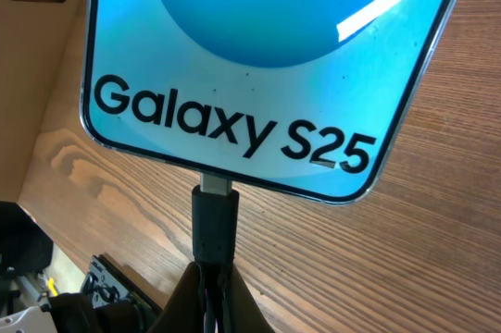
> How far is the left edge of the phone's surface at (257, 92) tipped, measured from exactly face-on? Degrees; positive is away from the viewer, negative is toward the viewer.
0
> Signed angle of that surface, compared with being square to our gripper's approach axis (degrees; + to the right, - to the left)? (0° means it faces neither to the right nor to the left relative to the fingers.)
-8
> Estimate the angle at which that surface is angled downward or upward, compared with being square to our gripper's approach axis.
Up by 13 deg.
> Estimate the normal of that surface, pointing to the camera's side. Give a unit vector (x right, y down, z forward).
x=-0.02, y=0.20, z=-0.98
